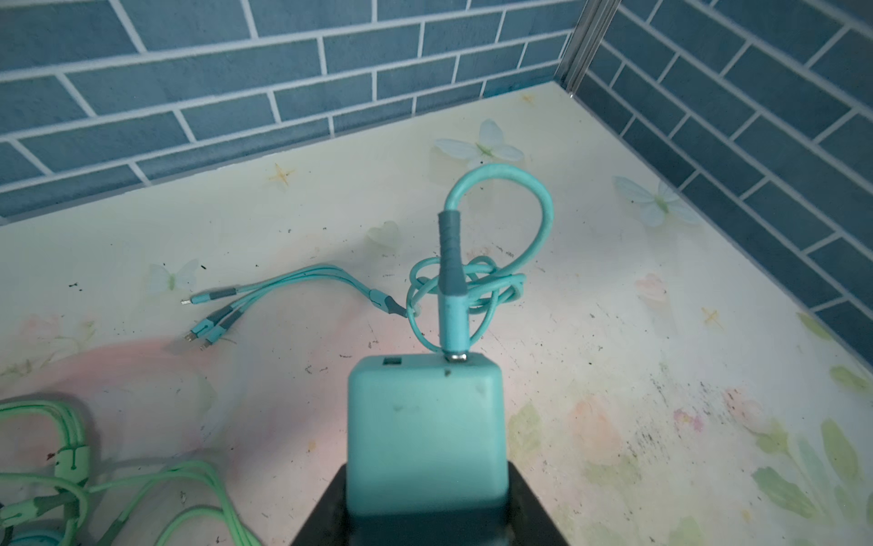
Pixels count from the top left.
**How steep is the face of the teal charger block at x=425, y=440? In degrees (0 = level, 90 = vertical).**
22 degrees

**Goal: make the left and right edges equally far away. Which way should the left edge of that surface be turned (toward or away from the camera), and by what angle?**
Turn it 4 degrees away from the camera

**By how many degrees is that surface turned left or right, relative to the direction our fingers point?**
4 degrees right

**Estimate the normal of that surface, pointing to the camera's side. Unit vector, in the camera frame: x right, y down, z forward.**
x=0.11, y=-0.18, z=-0.98

